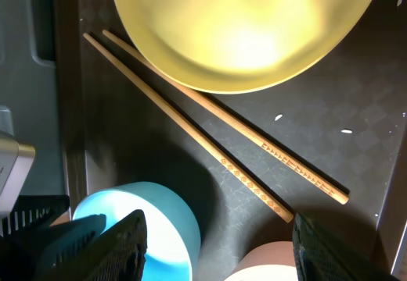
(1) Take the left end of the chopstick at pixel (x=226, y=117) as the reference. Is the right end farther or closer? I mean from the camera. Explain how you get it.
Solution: Ends: right (x=347, y=201); left (x=102, y=32)
Axis, left to right (right, down, forward): (0.79, 0.57, -0.21)
Result: Closer.
